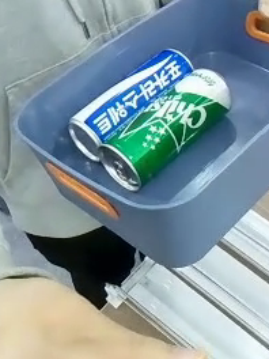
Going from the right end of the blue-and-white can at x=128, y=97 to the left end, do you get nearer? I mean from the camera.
yep
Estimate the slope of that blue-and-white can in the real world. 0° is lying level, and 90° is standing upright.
2°
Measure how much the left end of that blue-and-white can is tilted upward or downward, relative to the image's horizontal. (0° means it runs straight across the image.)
38° downward
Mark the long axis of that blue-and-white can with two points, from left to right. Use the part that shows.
x=72, y=142 and x=185, y=55
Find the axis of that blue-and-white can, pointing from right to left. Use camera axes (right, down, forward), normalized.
[-0.69, 0.63, -0.36]
